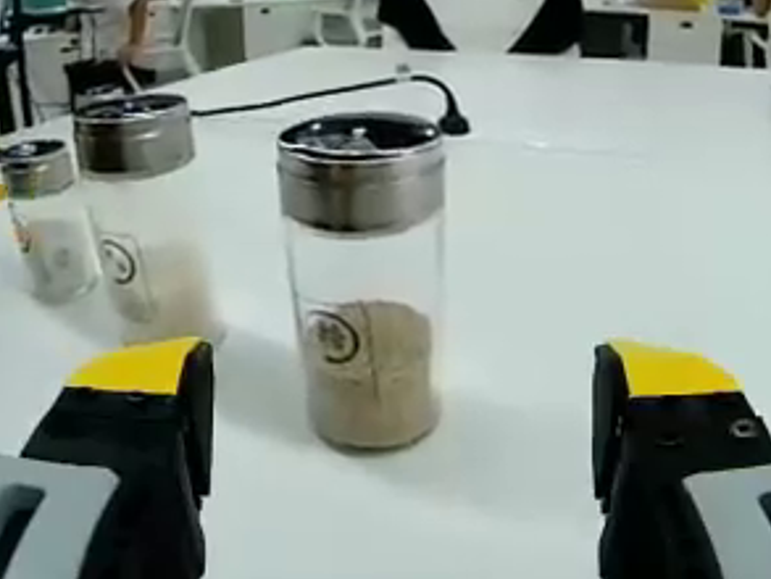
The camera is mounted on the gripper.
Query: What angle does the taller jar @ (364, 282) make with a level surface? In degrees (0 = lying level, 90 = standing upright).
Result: 89 deg
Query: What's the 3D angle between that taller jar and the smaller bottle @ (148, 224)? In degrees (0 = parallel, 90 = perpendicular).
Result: 3 deg
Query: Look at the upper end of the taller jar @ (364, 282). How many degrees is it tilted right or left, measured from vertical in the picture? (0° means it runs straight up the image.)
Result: Left by 3 deg
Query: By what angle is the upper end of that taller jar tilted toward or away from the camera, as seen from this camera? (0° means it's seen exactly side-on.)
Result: Toward by 33 deg
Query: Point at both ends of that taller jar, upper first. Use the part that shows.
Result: (358, 113) and (373, 449)
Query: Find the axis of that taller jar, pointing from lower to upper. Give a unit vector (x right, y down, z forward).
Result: (-0.02, -0.86, -0.51)
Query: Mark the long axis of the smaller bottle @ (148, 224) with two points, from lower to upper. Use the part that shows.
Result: (182, 351) and (124, 94)
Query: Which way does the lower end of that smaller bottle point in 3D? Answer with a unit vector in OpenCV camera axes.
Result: (0.07, 0.85, 0.52)
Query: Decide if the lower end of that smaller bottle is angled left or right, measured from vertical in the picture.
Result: Right
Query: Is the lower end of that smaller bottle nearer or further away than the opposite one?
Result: Further away
